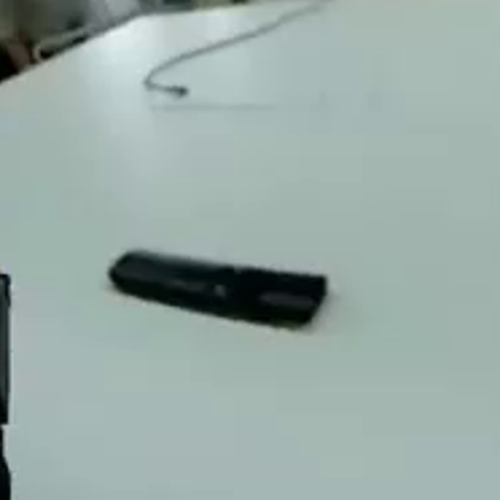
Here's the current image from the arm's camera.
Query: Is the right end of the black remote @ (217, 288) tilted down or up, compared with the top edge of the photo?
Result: Down
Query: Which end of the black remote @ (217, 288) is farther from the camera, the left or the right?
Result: Left
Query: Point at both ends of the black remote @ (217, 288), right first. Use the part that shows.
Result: (324, 304) and (111, 266)
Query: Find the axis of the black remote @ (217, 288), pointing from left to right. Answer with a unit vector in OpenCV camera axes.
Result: x=0.87, y=0.10, z=-0.48
